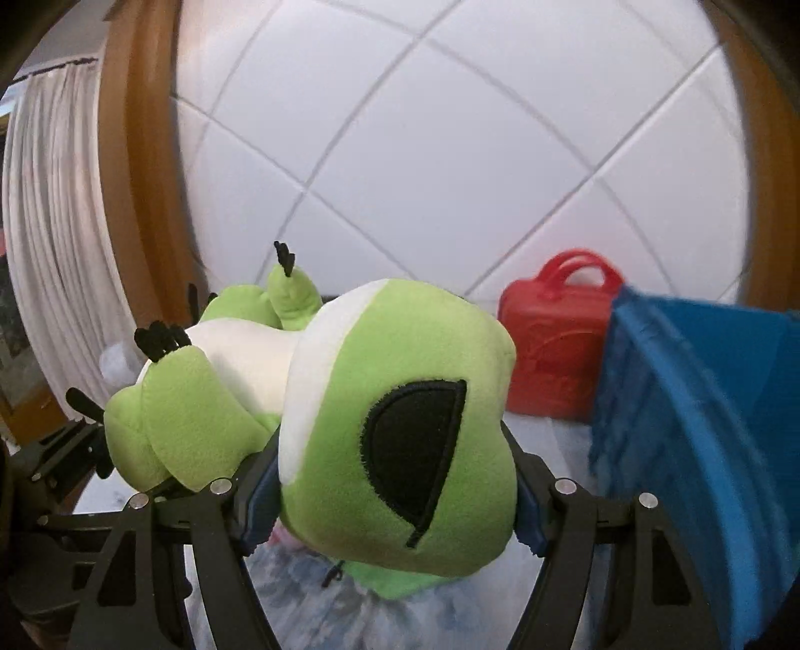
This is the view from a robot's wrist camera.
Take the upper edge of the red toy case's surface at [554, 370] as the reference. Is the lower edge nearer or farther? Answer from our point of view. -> Farther
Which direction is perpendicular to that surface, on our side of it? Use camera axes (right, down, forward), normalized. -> (-0.39, 0.45, -0.80)
